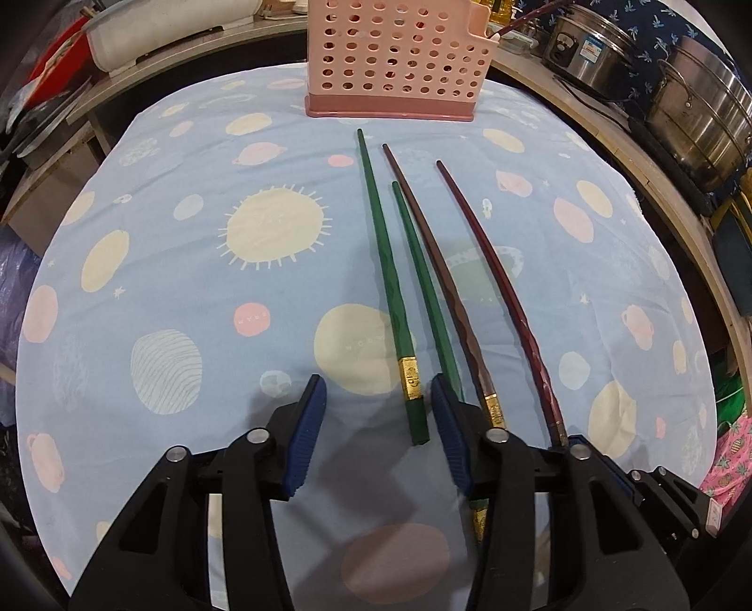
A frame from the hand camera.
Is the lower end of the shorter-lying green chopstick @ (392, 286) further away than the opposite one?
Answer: Nope
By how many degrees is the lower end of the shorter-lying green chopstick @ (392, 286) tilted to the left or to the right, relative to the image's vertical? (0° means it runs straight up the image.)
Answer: Right by 11°
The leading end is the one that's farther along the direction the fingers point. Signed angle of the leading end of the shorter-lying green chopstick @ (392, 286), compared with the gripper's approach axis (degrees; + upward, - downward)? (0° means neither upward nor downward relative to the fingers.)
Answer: 48
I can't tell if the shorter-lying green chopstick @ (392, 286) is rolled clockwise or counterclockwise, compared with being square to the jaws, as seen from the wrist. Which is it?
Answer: CCW
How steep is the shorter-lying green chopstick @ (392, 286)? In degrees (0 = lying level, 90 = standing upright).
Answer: 1°
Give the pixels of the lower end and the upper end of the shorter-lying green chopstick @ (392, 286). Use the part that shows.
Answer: (421, 445) and (359, 129)
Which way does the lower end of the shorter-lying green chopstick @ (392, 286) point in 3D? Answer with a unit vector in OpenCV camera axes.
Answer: [0.14, 0.88, -0.44]
